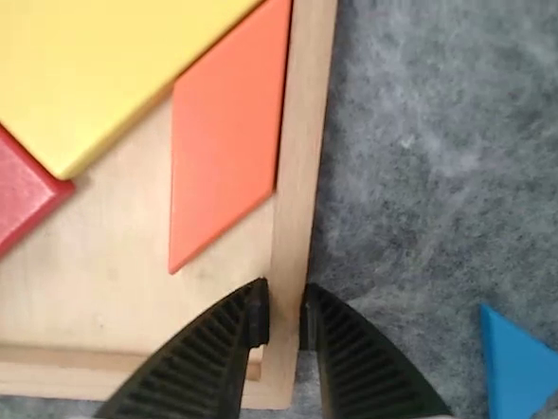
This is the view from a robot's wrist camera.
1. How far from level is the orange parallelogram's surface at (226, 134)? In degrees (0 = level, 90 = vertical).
2°
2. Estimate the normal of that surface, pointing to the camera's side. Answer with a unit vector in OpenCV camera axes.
x=-0.05, y=0.22, z=-0.97
